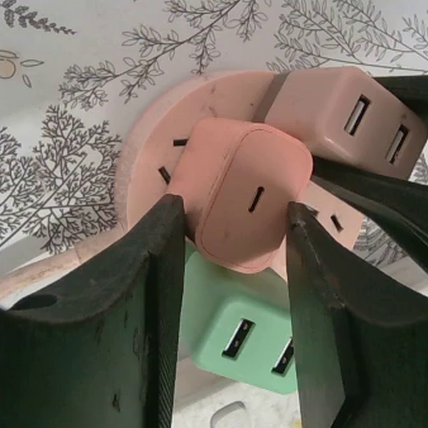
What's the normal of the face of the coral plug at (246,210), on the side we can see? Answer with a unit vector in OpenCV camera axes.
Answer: (0.30, 0.24, -0.92)
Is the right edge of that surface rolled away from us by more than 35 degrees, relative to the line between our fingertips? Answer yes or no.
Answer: No.
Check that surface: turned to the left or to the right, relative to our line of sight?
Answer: Right.
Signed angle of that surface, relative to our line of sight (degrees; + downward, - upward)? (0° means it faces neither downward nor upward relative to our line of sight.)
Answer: 14
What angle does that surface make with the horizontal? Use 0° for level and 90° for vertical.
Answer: 6 degrees.
